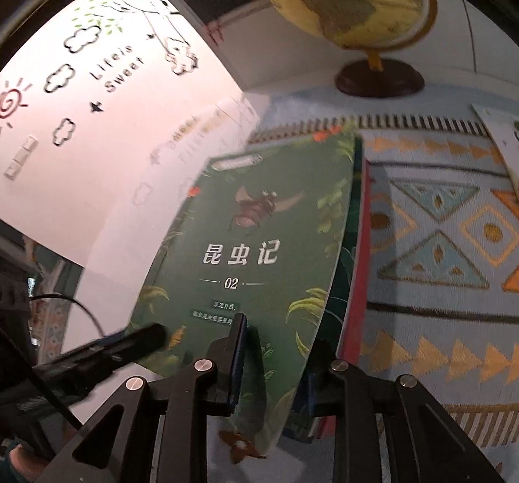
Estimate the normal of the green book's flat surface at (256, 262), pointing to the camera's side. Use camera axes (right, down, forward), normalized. [-0.44, -0.51, -0.74]
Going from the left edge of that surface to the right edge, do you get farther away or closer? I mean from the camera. Closer
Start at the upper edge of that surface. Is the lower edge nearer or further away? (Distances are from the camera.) Nearer
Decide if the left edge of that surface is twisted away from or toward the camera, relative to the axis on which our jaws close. Away from the camera
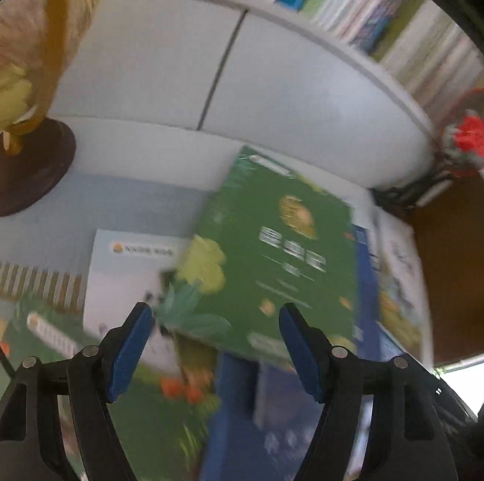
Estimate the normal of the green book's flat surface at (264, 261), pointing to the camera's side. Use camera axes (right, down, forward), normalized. [0.37, -0.50, -0.79]
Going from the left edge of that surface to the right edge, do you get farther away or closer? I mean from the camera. Farther away
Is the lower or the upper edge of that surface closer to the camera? The lower edge
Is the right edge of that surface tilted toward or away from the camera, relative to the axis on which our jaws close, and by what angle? 14 degrees away from the camera
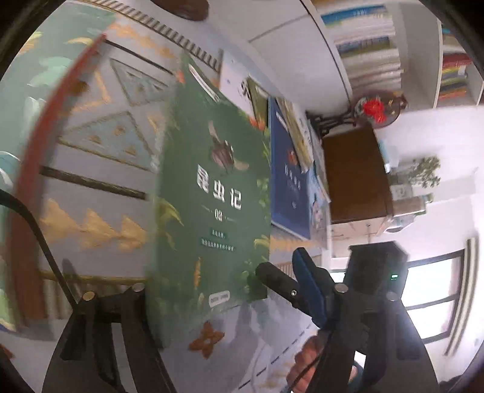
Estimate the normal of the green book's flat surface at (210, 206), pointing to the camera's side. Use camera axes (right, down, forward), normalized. [0.78, -0.16, -0.60]
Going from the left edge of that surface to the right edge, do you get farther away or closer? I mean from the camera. Farther away
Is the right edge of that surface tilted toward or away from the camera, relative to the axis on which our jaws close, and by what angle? 50 degrees away from the camera
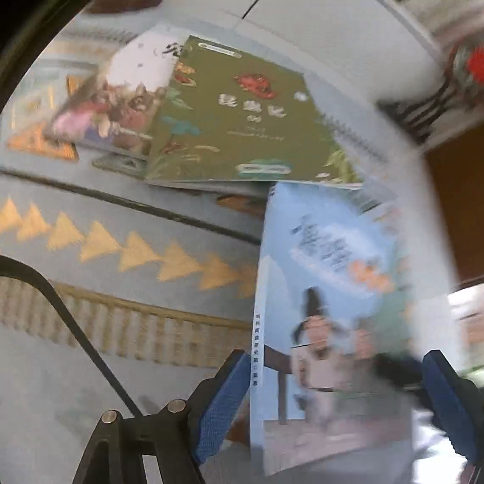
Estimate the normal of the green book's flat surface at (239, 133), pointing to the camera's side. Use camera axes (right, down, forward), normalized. [0.33, -0.40, -0.85]
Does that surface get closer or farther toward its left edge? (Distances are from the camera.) Closer
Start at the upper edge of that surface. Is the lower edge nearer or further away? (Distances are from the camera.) Nearer
